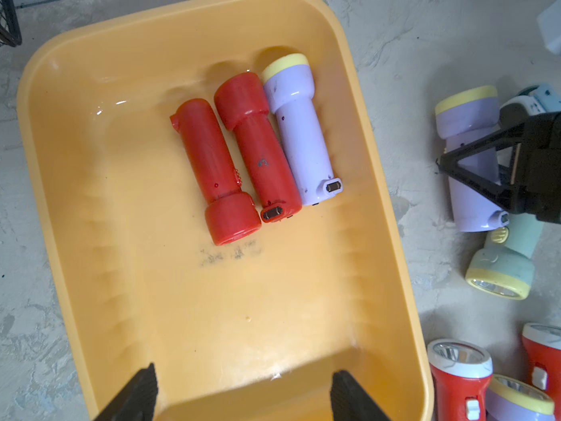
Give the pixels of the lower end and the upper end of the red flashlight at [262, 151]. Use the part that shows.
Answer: [288, 217] and [232, 77]
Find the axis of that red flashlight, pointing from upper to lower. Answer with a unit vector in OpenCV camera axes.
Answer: (0.39, 0.92, 0.04)
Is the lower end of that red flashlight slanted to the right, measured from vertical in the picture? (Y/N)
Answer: Y
